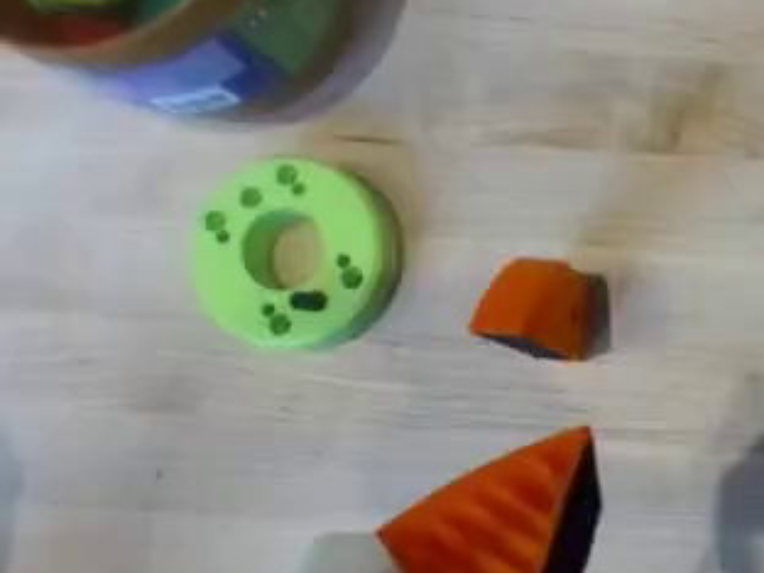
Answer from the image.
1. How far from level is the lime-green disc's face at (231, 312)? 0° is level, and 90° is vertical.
0°
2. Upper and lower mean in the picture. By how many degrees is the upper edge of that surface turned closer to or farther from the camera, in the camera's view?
Farther by 10°
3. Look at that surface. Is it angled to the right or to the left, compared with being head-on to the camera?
Left
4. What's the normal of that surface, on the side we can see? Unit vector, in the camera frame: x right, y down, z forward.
x=-0.43, y=-0.18, z=-0.89
